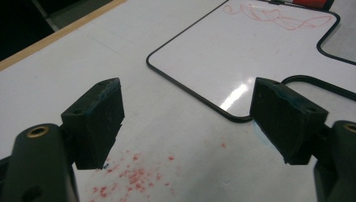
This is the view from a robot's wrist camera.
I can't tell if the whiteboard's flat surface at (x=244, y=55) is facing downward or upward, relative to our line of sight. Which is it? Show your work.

Normal (right, down, forward): [-0.19, -0.62, -0.76]
Result: up

